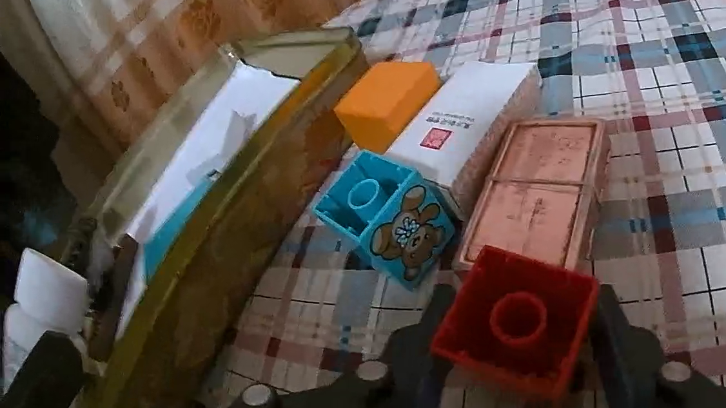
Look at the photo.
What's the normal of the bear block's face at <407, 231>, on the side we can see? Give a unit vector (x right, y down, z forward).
[0.58, 0.32, -0.75]
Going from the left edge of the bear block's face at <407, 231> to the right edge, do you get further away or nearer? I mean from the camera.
further away
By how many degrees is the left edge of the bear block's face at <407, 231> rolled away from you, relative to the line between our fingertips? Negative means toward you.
-56
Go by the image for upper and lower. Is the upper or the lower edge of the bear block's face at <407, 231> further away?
the lower edge
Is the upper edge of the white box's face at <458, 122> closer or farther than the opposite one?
farther
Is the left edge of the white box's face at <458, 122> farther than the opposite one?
yes
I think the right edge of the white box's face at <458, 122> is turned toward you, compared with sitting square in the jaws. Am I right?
yes
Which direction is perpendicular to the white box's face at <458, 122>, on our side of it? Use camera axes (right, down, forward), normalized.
[-0.50, -0.58, -0.65]
